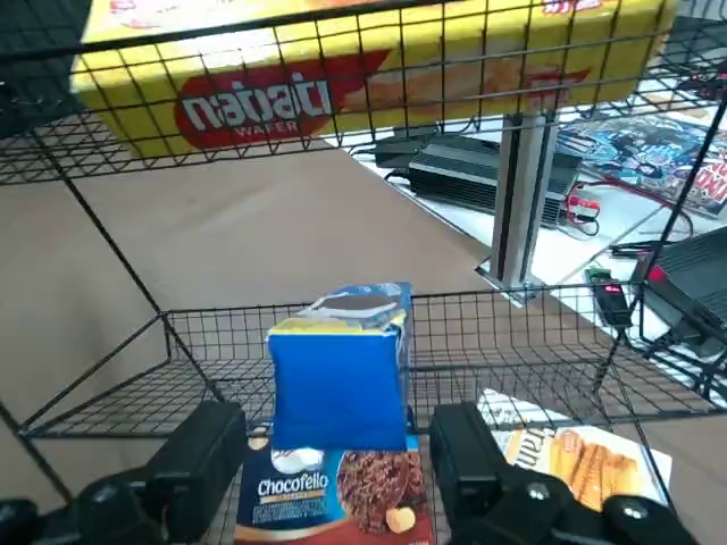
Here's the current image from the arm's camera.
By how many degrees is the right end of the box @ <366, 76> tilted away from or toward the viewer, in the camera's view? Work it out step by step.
Ends: right <670, 36>; left <81, 115>
Axis, left to right (right, down, forward): (0.99, -0.08, -0.12)
Result: 6 degrees toward the viewer.
